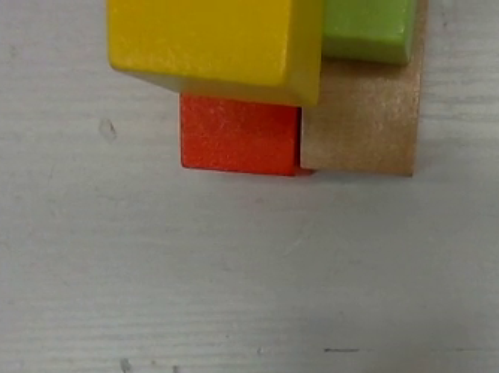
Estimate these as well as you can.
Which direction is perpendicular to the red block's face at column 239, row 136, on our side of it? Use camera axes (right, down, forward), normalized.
(-0.23, 0.06, -0.97)
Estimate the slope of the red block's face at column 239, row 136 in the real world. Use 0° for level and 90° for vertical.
3°
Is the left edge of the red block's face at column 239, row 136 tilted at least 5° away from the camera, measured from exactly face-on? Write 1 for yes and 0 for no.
1
